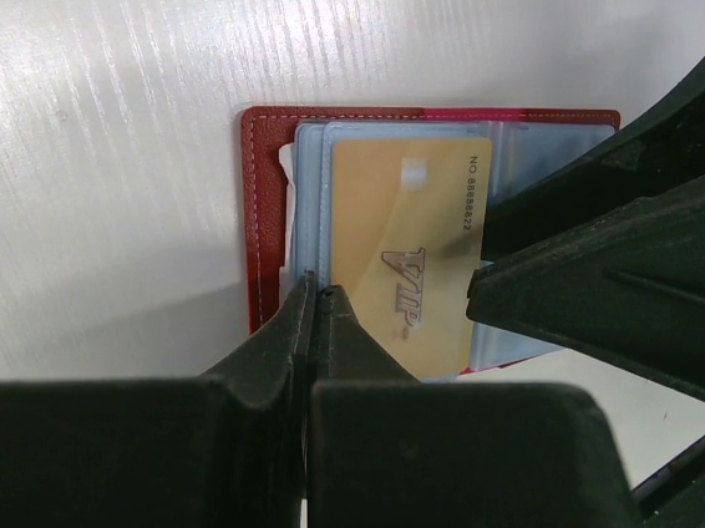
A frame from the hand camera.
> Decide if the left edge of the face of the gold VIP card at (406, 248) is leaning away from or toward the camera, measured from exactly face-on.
Toward.
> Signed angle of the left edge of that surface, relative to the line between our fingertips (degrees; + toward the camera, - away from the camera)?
21
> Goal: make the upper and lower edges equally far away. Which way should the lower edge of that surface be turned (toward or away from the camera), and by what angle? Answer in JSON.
{"turn": "toward", "degrees": 17}
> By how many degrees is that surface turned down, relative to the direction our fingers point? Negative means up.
-35
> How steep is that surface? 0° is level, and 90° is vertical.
5 deg.
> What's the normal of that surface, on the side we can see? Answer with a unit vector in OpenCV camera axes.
[0.37, 0.29, -0.88]
